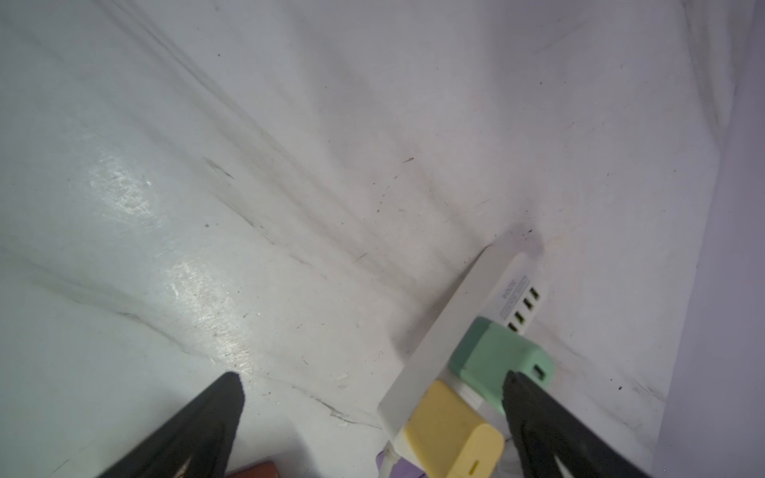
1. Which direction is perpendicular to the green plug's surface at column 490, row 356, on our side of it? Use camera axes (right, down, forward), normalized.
[-0.59, -0.57, -0.57]
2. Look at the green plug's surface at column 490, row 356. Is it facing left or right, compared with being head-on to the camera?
left
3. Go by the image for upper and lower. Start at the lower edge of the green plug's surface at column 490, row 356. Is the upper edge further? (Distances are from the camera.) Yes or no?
yes
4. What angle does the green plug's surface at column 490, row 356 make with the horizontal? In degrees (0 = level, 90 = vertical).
81°
